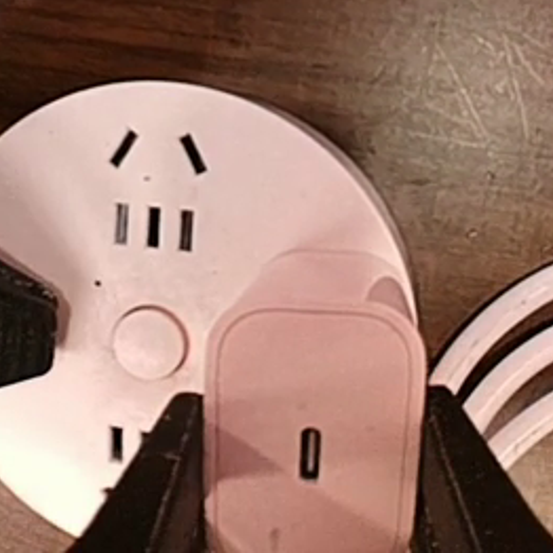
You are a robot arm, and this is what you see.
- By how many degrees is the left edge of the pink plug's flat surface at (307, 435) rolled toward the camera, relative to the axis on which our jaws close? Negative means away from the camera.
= -2
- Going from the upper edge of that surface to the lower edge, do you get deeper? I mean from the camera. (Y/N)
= Y
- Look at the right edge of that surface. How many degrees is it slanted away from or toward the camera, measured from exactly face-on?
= 2 deg toward the camera
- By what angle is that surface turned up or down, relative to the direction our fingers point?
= 34 deg up
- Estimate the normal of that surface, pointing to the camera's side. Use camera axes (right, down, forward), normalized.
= [-0.08, 0.15, -0.99]
